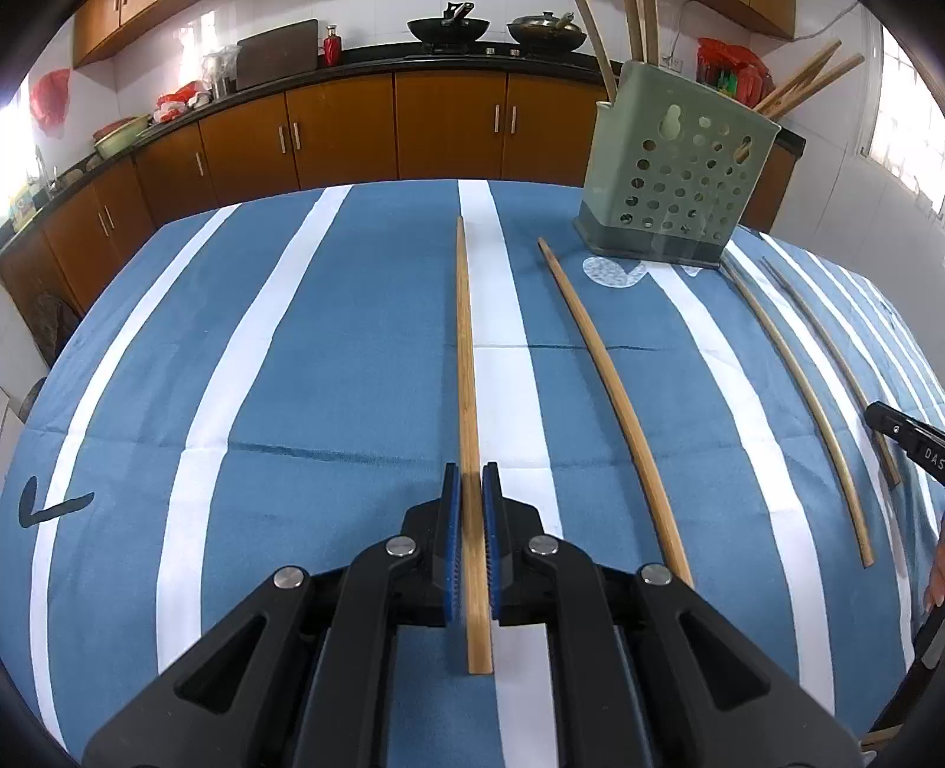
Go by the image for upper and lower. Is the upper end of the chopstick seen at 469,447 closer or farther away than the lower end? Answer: Farther away.
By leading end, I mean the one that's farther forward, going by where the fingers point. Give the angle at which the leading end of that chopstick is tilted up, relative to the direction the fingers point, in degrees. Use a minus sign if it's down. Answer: 36
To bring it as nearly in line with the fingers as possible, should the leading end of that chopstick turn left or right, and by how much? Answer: Turn it 3 degrees right.
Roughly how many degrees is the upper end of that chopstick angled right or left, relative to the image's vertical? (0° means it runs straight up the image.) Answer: 3 degrees left.
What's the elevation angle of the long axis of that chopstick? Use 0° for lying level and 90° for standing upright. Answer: 0 degrees.
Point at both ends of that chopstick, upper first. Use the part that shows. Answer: 459,216 and 480,676
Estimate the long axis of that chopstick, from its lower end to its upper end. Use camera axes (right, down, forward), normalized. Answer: x=-0.04, y=-0.78, z=0.62
